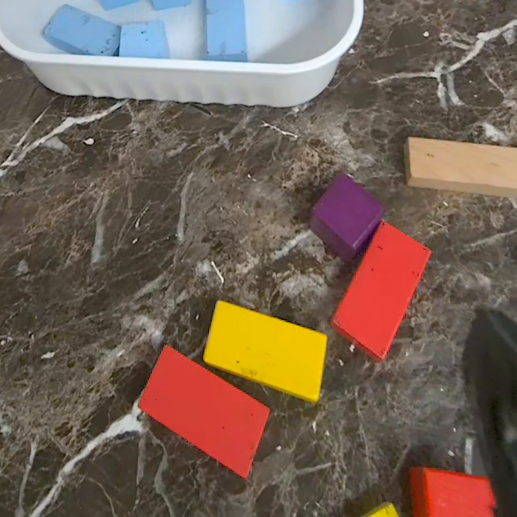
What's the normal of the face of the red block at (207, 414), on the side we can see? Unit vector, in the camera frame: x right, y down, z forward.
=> [-0.01, -0.25, -0.97]
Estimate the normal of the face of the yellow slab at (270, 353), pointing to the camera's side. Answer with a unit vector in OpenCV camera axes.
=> [-0.01, -0.25, -0.97]
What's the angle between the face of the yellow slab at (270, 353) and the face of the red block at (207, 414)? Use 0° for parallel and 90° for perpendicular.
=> 0°.
